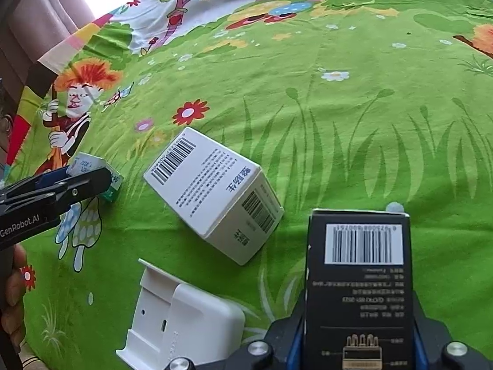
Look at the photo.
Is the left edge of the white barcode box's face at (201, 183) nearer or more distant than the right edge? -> More distant.
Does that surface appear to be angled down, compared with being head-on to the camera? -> No.
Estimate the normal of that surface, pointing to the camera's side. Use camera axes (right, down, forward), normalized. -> [-0.40, -0.51, -0.76]
